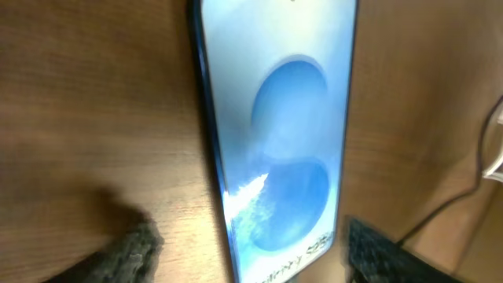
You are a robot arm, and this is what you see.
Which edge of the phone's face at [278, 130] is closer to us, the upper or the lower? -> the upper edge
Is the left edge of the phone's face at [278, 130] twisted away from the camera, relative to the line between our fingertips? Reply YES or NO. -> NO
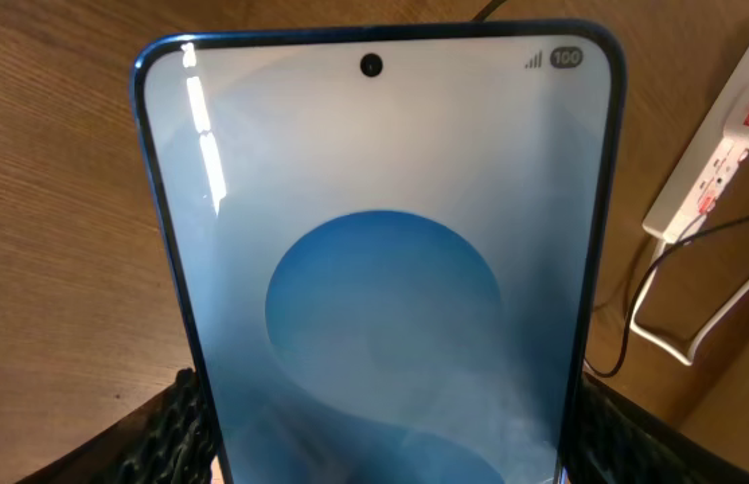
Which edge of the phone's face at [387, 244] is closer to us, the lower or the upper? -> the upper edge
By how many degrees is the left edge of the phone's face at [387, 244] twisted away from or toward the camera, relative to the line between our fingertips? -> away from the camera by 2 degrees
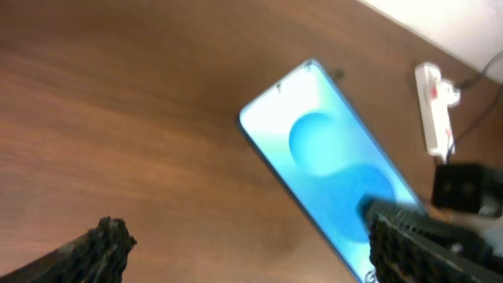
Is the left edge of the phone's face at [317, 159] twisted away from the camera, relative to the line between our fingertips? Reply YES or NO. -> NO
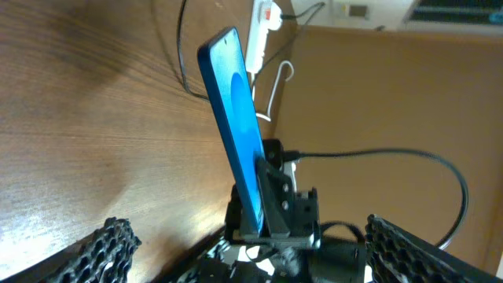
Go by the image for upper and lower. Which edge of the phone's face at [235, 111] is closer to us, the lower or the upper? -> the lower edge
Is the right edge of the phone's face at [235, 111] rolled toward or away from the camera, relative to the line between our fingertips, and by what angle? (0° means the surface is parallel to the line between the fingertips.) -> away from the camera by 74 degrees
